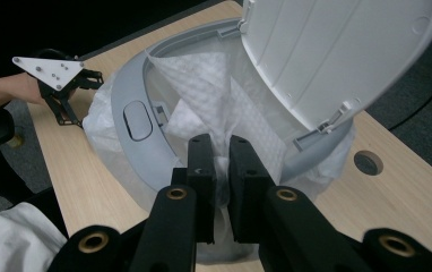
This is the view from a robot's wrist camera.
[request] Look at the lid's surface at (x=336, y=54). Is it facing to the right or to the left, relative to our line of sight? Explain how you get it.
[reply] Normal (right, down, forward): (-0.90, 0.27, -0.35)
Result: left
